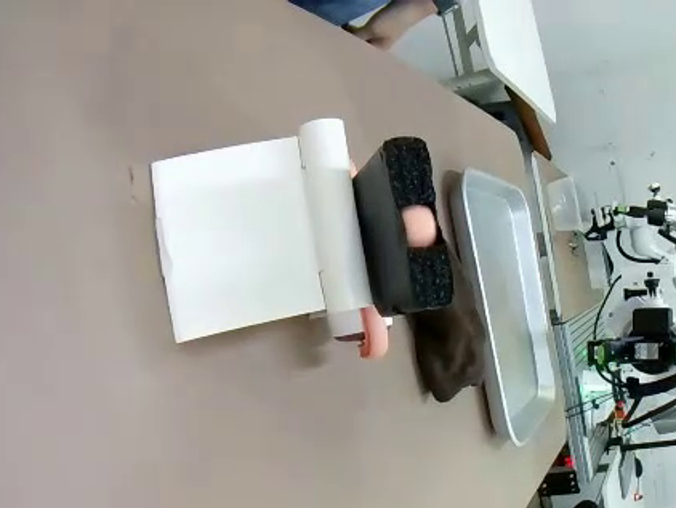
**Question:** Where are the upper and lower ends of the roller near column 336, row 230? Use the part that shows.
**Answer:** column 317, row 119 and column 359, row 340

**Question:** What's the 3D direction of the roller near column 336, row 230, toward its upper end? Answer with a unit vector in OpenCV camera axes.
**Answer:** x=-0.20, y=-0.97, z=0.11

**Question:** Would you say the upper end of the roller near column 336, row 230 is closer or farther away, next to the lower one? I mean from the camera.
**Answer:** Farther away

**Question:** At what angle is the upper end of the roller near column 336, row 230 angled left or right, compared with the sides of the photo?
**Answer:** 11 degrees left

